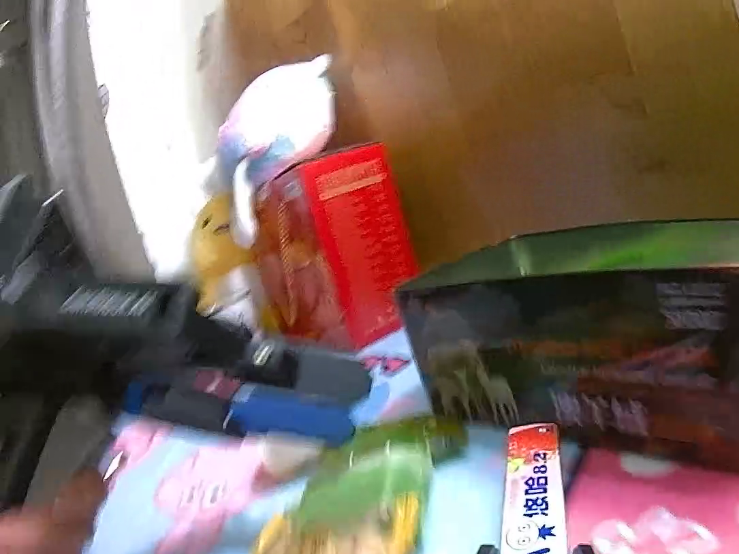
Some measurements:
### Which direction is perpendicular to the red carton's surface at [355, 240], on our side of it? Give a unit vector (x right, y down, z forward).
x=0.46, y=-0.02, z=-0.89

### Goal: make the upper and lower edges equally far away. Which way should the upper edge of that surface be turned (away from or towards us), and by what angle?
turn it 5° towards us

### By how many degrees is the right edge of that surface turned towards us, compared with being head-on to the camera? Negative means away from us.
-26

